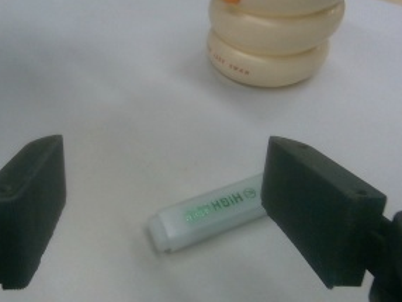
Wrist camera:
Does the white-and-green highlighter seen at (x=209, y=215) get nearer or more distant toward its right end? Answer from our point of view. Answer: more distant
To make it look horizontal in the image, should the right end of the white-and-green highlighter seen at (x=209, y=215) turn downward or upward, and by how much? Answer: turn it down by 22 degrees
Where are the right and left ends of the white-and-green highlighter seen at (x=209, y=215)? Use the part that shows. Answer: (x=270, y=190) and (x=150, y=239)
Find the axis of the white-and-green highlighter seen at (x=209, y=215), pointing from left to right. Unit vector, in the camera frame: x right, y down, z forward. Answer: x=0.88, y=-0.33, z=0.33
